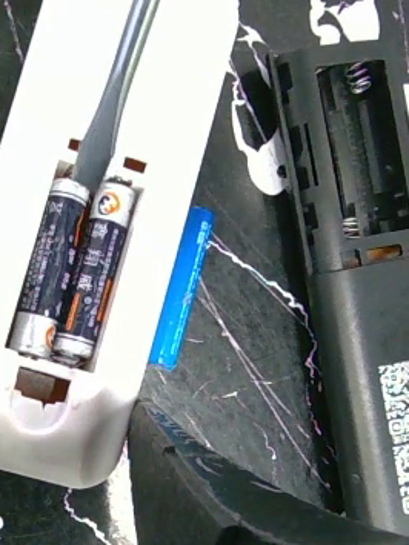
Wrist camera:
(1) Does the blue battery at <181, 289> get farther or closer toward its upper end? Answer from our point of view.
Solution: farther
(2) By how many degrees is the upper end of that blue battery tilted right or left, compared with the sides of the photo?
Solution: right by 15°
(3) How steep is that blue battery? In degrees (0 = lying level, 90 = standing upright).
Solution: 0°
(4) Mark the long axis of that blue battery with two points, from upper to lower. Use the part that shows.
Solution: <203, 208> and <161, 368>
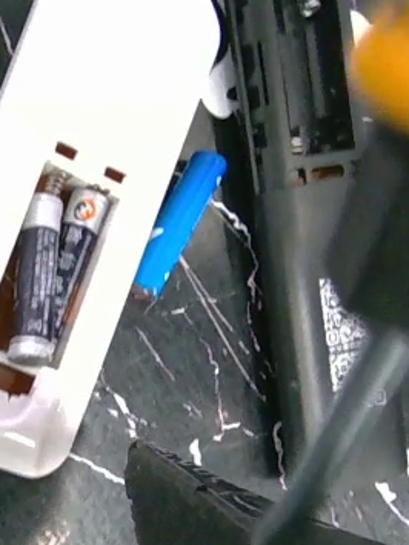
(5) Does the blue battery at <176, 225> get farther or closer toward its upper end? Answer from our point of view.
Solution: farther
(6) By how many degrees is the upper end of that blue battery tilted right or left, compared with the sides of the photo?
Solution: right by 27°
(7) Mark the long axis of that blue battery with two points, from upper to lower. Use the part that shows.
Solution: <213, 151> and <142, 293>
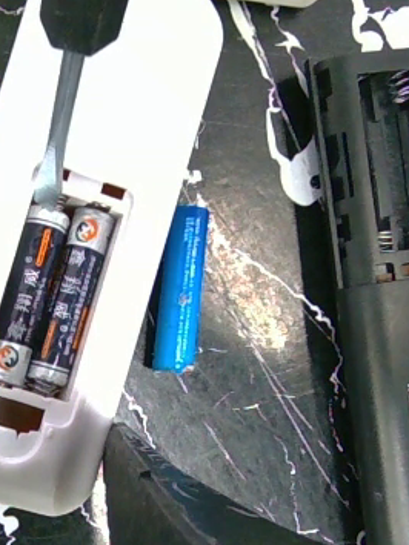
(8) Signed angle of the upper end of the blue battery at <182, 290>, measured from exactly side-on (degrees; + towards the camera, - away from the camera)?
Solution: -6
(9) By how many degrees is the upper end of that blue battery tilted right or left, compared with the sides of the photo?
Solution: right by 8°
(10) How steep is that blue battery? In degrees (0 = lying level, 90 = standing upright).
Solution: 2°
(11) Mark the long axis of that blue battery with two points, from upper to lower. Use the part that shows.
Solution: <193, 206> and <171, 372>
